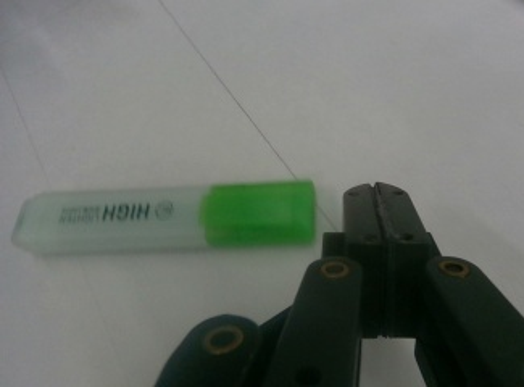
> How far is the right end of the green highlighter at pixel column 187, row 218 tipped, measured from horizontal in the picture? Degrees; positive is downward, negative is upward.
-2
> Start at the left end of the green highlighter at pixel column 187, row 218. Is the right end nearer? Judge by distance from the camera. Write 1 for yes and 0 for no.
1
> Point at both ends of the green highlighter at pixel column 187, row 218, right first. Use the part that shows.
column 315, row 213 and column 13, row 225
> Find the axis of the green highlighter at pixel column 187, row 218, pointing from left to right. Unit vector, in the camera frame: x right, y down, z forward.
[0.95, -0.05, -0.31]
